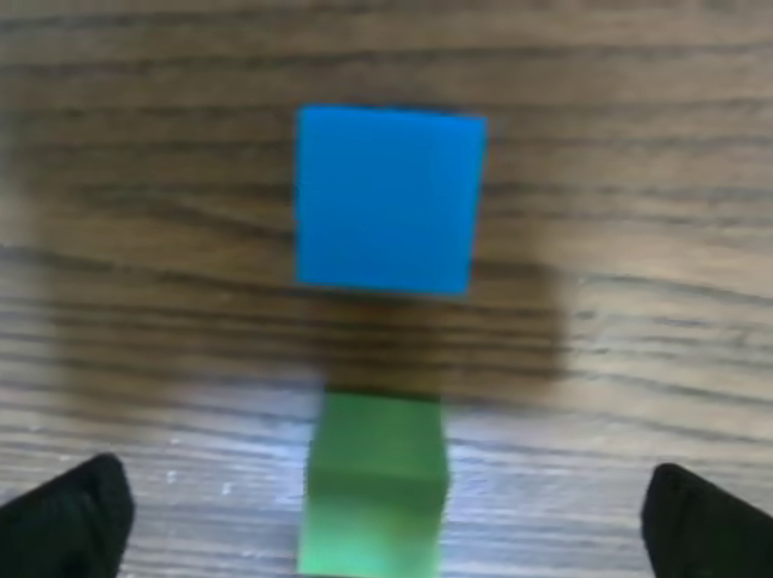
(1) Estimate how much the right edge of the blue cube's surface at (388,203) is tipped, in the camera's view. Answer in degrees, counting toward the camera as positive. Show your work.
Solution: Normal (right, down, forward): [-0.01, 0.29, -0.96]
Result: 1
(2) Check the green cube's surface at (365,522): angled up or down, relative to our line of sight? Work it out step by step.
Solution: Normal (right, down, forward): [0.00, 0.29, -0.96]
Result: Down
